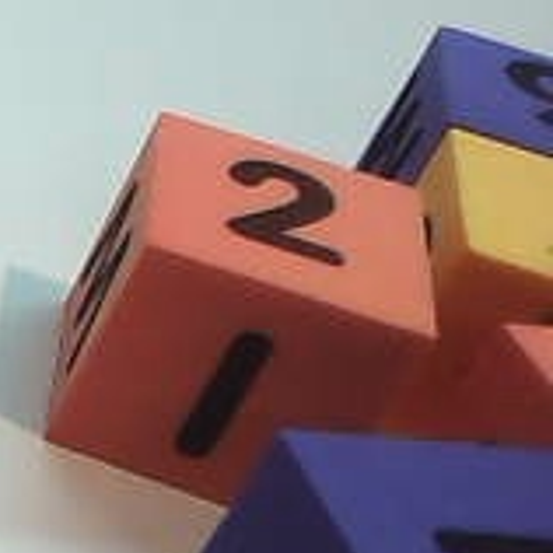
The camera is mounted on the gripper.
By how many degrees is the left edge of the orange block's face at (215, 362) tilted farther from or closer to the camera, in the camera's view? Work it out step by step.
Normal (right, down, forward): [-0.01, 0.55, -0.84]
Result: Farther by 3 degrees.
